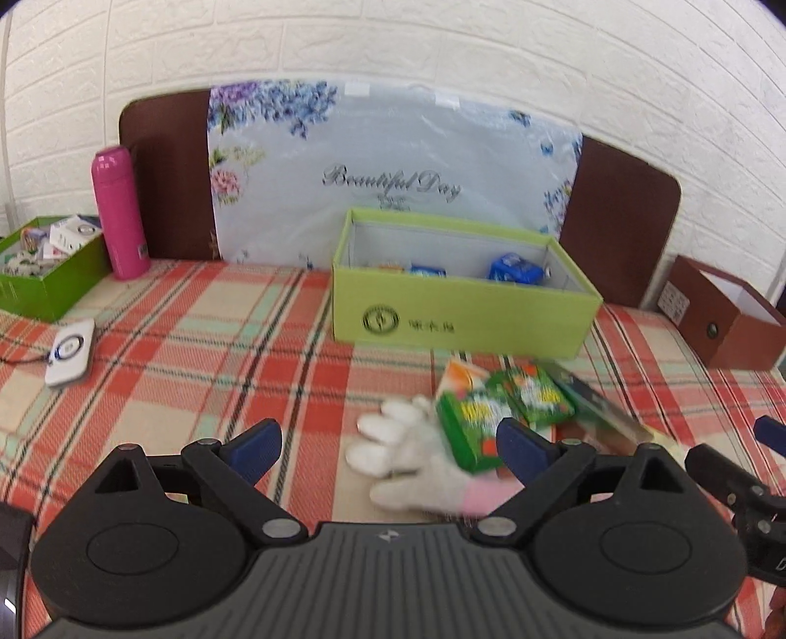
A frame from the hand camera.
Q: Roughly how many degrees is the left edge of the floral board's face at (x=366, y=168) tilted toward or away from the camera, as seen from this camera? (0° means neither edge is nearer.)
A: 3 degrees away
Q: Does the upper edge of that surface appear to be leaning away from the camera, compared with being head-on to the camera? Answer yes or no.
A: no
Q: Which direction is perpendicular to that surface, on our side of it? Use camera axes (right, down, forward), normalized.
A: x=0.01, y=0.57, z=-0.82
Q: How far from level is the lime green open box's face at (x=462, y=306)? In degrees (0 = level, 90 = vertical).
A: 89 degrees
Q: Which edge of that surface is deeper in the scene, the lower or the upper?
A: lower
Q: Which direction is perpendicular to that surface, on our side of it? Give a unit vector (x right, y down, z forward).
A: x=0.00, y=0.61, z=-0.79
